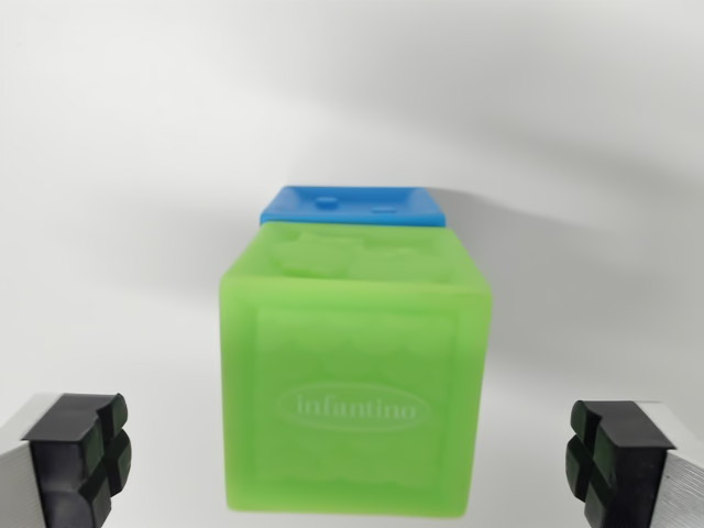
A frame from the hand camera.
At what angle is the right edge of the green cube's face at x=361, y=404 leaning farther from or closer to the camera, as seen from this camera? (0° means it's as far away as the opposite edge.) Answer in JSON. {"direction": "none", "degrees": 0}
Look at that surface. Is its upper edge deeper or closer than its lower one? closer
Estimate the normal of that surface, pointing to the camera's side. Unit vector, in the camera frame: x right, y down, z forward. x=-0.02, y=0.28, z=-0.96
